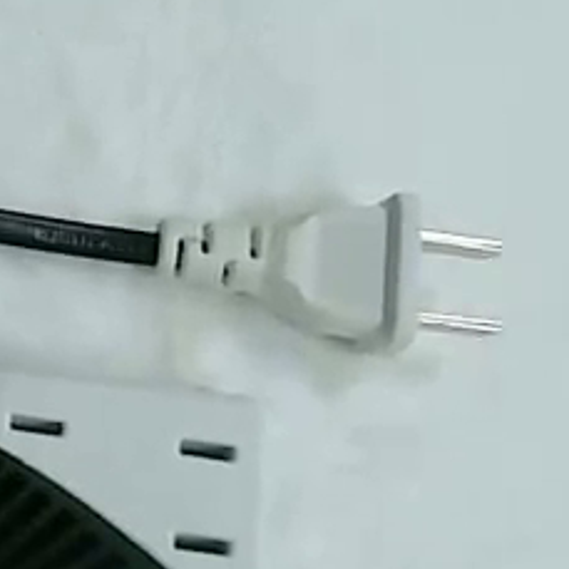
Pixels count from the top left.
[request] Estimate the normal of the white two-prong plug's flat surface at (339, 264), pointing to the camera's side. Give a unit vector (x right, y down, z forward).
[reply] [0.24, -0.16, -0.96]
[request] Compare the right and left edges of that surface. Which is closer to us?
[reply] left
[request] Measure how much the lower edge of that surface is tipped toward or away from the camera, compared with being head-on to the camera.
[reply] toward by 10°
